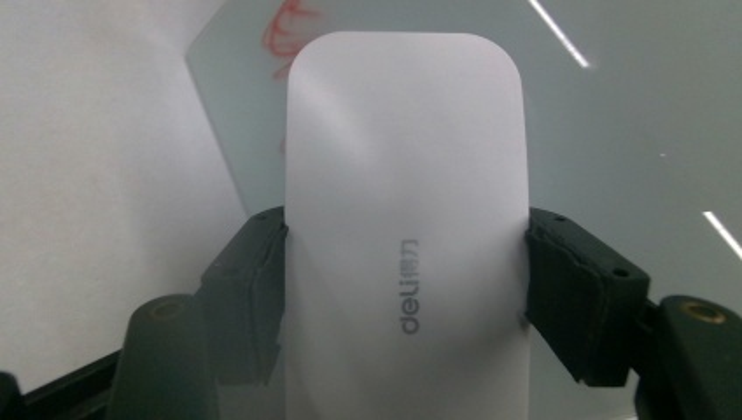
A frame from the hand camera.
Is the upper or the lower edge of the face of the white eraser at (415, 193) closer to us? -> lower
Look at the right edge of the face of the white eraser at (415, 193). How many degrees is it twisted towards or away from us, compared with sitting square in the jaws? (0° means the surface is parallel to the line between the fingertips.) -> 2 degrees away
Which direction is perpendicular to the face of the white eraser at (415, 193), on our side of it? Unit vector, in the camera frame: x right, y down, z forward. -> [0.04, -0.21, -0.98]
